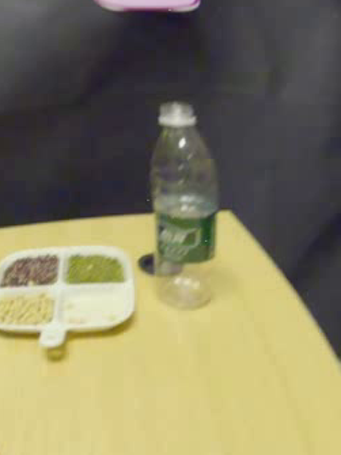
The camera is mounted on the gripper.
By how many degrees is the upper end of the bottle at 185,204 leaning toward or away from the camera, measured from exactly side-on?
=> 23 degrees toward the camera
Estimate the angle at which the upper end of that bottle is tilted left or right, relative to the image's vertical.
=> 2 degrees left
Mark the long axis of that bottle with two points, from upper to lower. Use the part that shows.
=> 175,102 and 182,308
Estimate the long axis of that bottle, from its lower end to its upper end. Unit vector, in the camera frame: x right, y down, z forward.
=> x=0.02, y=-0.91, z=-0.41
